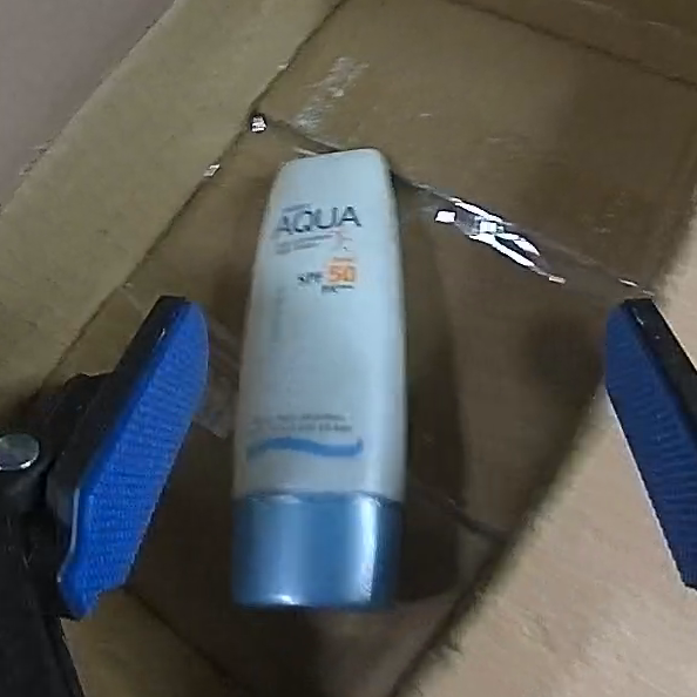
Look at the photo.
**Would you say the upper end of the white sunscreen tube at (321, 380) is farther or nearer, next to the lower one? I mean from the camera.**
farther

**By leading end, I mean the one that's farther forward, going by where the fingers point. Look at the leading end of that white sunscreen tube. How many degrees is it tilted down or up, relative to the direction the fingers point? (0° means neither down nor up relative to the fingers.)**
up by 33°

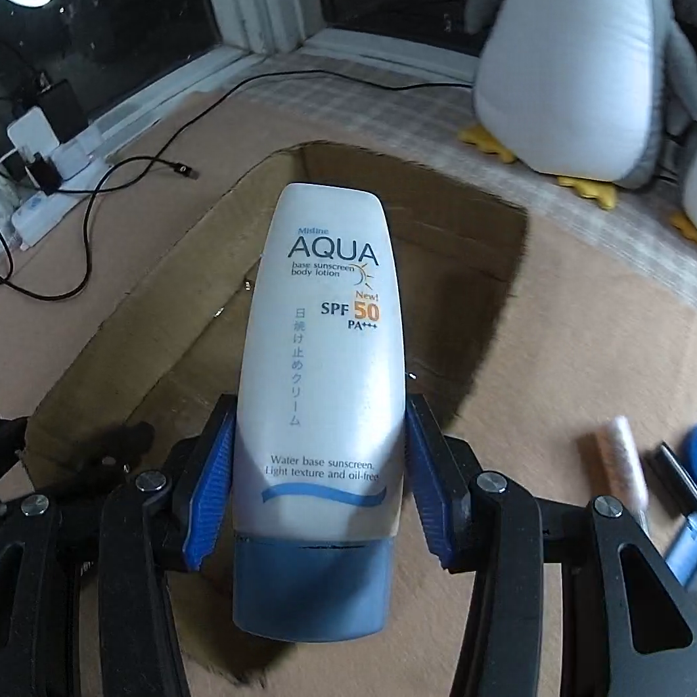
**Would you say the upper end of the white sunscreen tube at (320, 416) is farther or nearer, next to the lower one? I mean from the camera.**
farther

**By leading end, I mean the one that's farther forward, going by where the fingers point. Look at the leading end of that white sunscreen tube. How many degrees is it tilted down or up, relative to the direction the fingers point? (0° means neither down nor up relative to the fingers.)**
up by 52°

